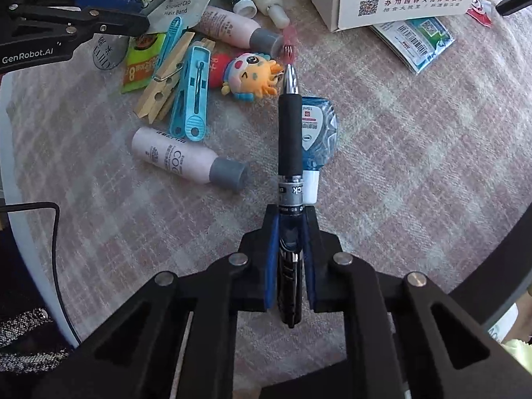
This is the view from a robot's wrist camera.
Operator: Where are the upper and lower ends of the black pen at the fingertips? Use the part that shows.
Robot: column 290, row 64 and column 289, row 327
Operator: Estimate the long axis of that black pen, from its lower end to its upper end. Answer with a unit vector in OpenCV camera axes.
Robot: (0.00, -0.99, -0.16)
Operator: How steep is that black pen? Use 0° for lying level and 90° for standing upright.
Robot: 7°.
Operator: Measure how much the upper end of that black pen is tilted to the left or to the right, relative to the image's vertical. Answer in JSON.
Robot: {"direction": "none", "degrees": 0}
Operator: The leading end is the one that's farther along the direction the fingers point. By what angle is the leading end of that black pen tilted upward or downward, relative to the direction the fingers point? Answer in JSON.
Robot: {"direction": "up", "degrees": 72}
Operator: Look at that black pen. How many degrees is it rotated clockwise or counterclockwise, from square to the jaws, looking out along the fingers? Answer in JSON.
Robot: {"direction": "none", "degrees": 0}
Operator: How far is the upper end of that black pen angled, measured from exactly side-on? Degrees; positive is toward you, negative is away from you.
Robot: 12
